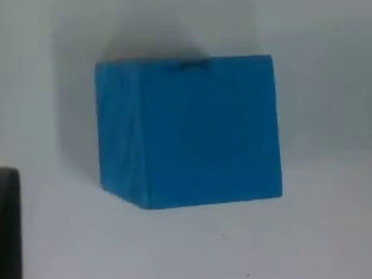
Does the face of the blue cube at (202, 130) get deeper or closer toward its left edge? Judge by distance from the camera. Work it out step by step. Normal (right, down, forward): [0.37, 0.06, -0.93]
Result: Closer.
